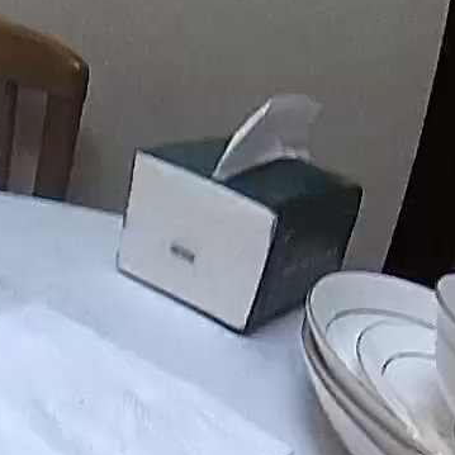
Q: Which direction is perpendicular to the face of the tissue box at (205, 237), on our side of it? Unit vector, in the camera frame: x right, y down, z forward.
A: (-0.44, 0.16, -0.89)
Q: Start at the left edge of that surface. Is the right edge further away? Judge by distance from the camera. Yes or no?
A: No.
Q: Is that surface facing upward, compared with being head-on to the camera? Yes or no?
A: No.
